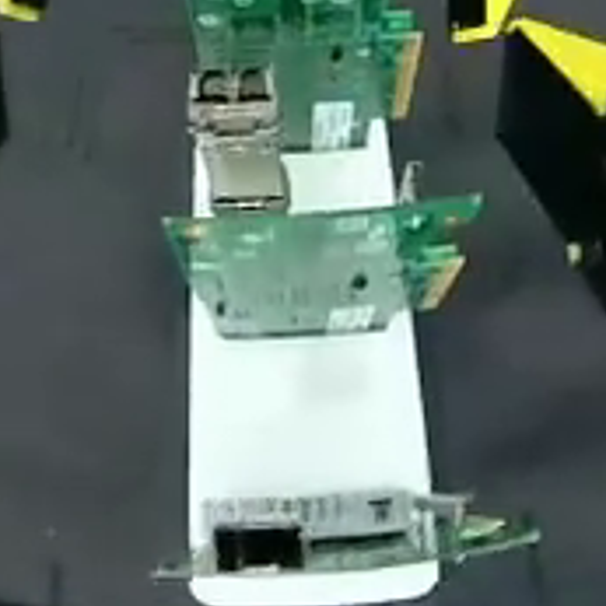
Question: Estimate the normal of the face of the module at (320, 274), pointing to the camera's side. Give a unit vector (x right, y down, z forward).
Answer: [0.06, 0.96, -0.26]

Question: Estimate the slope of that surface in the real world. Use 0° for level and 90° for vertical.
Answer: 88°

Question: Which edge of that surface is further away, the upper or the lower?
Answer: Lower

